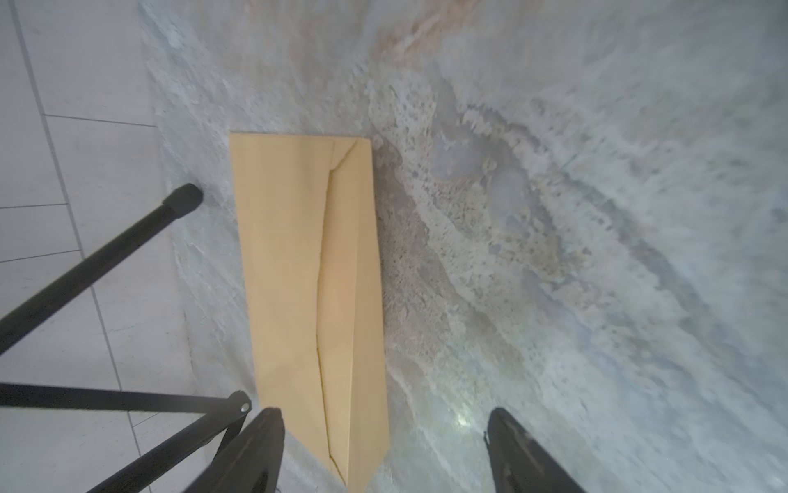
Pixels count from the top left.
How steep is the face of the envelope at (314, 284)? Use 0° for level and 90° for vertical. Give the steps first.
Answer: Normal (right, down, forward): x=-0.57, y=0.17, z=-0.80
Up: x=-0.54, y=0.20, z=-0.82
Result: 2 deg
